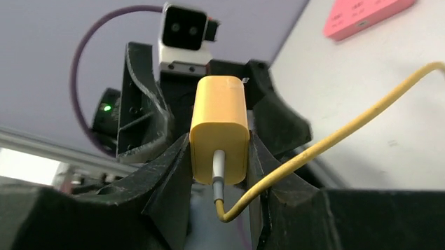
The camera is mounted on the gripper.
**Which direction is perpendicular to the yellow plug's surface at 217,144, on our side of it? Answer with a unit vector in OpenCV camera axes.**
x=0.02, y=0.49, z=-0.87

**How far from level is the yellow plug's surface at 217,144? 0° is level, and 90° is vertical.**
79°

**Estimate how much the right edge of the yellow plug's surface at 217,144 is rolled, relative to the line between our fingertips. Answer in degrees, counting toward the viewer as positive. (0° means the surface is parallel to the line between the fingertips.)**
-3

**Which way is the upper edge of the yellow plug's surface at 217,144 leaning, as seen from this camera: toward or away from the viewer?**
Toward the viewer

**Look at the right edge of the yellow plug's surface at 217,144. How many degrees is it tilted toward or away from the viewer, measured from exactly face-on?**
0°

